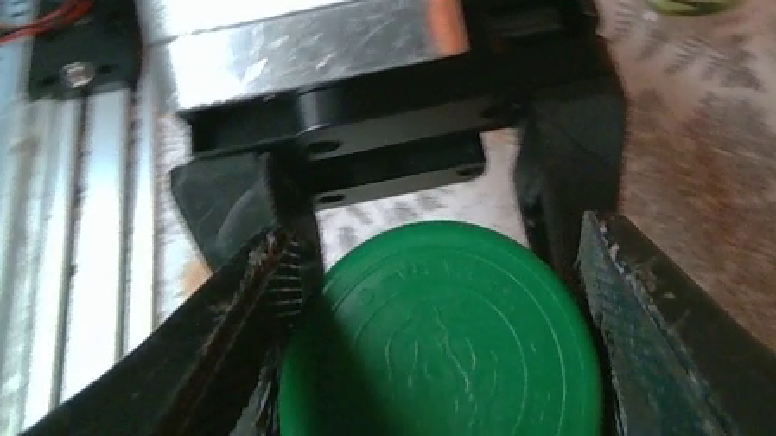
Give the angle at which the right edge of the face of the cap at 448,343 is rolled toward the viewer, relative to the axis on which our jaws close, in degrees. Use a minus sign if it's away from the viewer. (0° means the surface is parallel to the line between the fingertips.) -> 4
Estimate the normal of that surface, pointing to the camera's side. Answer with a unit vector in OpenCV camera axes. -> (-0.13, -0.12, -0.98)
